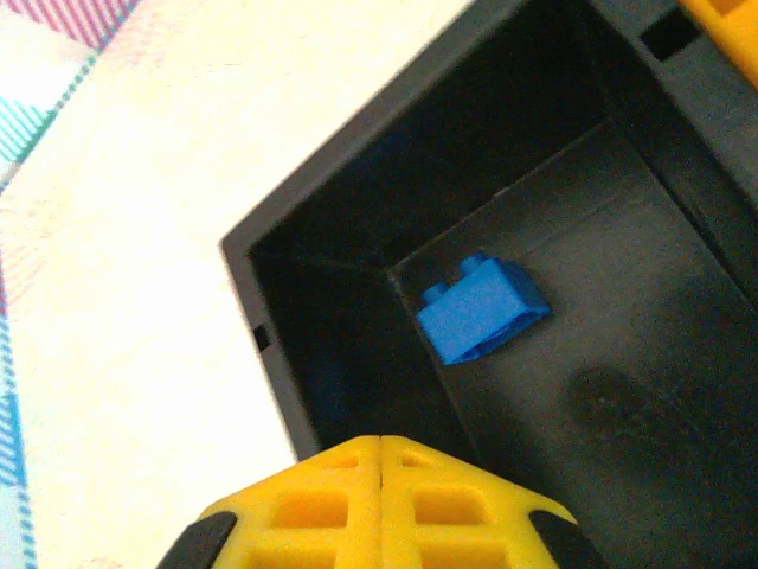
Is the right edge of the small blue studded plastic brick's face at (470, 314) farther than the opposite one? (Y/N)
N
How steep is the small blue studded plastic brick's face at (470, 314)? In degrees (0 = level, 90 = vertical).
7°
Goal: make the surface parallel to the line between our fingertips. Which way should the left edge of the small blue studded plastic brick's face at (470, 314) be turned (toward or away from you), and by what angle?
Turn it 27° toward me
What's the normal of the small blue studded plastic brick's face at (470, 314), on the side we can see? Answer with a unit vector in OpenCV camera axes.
(-0.45, -0.04, -0.89)
